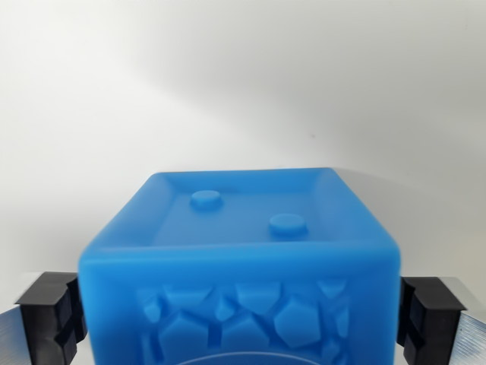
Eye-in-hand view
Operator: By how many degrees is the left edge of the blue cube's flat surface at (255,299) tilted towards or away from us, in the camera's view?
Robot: towards by 3 deg
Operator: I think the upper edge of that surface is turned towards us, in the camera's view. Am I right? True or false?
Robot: true
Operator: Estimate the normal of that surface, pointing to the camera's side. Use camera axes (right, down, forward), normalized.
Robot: x=0.01, y=0.29, z=-0.96
